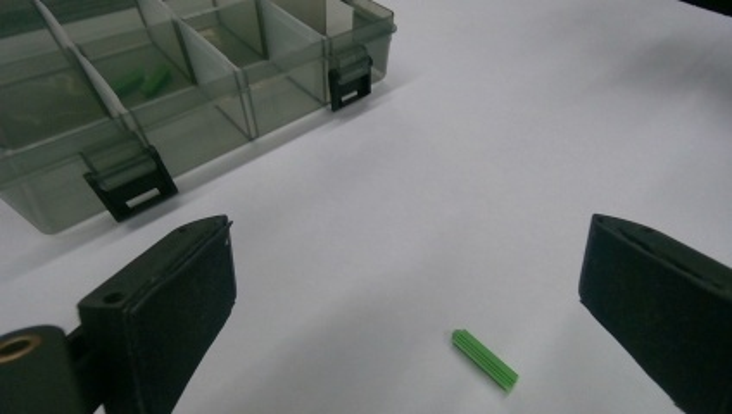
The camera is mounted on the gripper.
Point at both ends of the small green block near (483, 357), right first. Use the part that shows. (514, 385) and (454, 332)
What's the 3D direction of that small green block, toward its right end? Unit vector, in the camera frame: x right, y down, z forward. (0.70, 0.58, -0.43)
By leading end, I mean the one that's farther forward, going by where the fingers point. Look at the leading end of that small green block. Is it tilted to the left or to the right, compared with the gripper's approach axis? left
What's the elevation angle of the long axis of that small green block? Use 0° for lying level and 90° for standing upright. 2°
